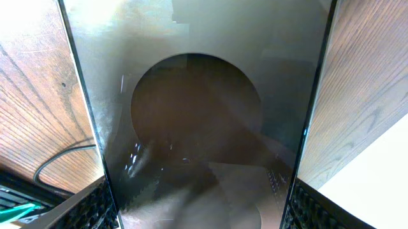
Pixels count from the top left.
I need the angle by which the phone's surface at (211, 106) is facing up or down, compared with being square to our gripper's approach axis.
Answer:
Up by 4°.
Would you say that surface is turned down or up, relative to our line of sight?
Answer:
Down.
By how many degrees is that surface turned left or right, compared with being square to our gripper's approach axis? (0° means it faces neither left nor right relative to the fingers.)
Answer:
Left by 8°.
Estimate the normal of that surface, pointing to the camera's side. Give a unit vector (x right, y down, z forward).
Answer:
(-0.15, 0.37, -0.92)
